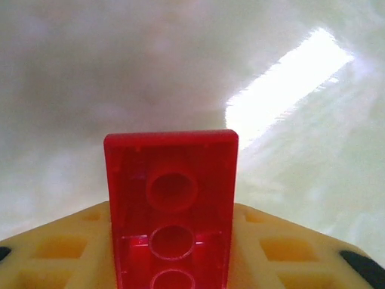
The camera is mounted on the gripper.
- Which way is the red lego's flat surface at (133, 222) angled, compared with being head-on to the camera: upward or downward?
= Down
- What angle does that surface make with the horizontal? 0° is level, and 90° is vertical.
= 8 degrees
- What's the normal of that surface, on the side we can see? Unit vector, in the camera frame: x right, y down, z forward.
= [0.10, 0.32, -0.94]
